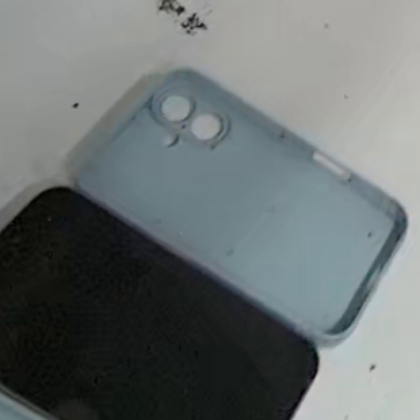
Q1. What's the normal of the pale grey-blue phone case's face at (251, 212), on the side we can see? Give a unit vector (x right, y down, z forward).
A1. [0.19, -0.49, -0.85]

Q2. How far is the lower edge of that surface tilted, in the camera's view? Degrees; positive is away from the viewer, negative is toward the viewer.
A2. -30

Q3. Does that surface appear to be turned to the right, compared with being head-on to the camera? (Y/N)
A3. Y

